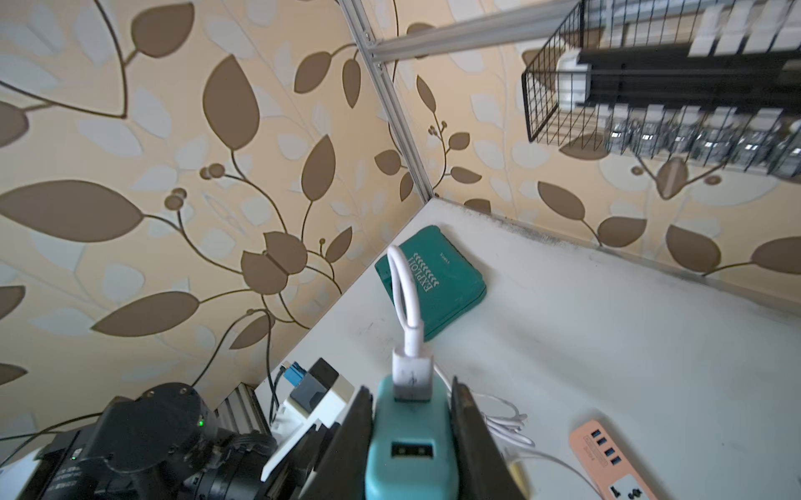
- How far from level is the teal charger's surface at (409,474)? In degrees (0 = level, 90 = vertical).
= 34 degrees.
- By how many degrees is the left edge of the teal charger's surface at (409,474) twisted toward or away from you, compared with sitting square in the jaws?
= 2 degrees toward me.
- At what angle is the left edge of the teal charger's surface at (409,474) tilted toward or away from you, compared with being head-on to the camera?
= 3 degrees toward me.
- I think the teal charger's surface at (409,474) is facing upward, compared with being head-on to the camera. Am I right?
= Yep.
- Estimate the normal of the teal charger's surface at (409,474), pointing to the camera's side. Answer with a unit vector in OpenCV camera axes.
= (0.03, -0.93, -0.36)
